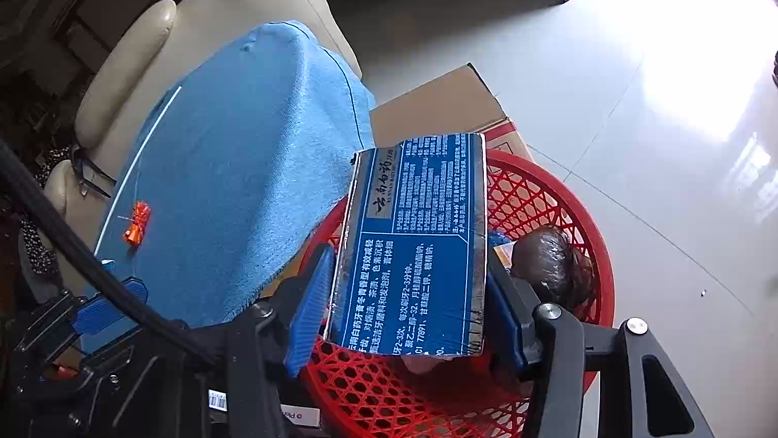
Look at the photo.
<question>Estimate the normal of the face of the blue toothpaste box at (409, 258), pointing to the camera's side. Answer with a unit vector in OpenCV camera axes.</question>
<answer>[-0.23, -0.34, -0.91]</answer>
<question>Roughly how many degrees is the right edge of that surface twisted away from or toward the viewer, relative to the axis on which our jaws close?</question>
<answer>Toward by 11°</answer>
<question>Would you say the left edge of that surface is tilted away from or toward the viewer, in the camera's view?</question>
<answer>Away</answer>
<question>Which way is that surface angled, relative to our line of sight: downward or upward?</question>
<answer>Up</answer>
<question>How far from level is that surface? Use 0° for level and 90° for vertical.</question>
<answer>15°</answer>
